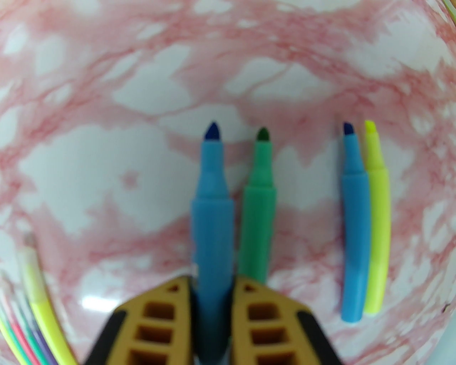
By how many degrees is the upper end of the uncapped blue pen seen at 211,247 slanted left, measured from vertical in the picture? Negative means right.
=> 0
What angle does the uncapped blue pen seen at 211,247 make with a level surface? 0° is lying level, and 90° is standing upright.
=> 4°
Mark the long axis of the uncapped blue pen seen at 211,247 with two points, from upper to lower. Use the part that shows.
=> 211,122 and 212,364
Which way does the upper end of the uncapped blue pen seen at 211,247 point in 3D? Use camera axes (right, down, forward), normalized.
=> (0.00, -1.00, 0.00)
